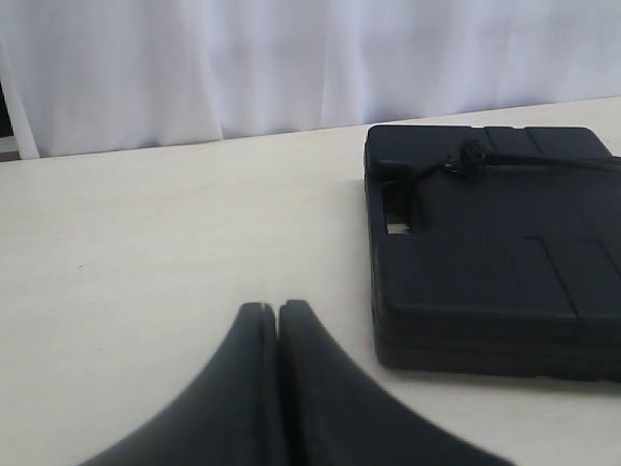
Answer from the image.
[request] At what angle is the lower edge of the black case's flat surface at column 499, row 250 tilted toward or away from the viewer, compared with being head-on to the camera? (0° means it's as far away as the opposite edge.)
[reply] 54 deg toward.
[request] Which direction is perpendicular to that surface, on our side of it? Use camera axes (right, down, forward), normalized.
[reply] x=-0.01, y=-0.82, z=-0.58
